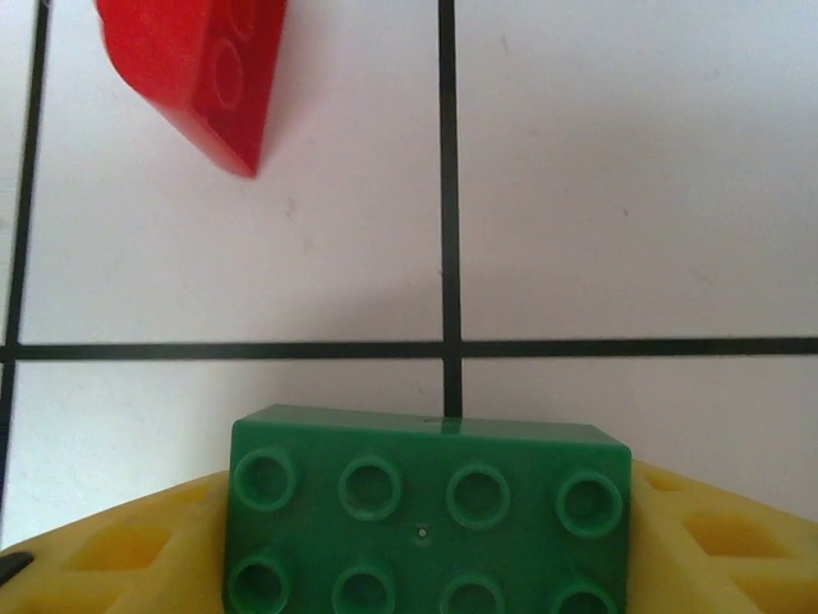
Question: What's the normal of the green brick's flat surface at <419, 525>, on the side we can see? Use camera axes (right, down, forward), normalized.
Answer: x=-0.05, y=-0.06, z=-1.00

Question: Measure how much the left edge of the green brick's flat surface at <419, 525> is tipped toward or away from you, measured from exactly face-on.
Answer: away from me by 2 degrees

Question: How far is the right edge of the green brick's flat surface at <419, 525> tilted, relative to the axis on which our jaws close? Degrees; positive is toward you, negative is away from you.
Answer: 2

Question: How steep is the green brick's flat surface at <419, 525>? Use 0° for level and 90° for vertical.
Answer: 4 degrees

